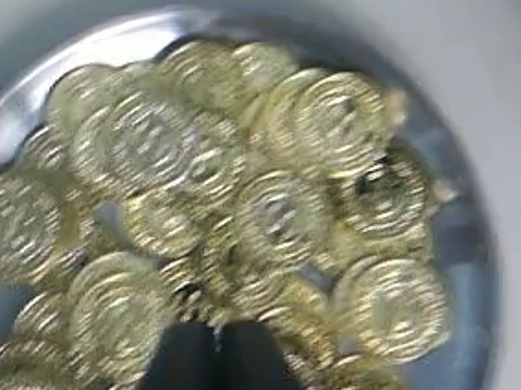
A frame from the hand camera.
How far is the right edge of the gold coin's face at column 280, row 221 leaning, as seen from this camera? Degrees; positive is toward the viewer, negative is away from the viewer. -4
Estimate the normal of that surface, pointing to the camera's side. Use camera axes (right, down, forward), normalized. (0.05, -0.01, -1.00)
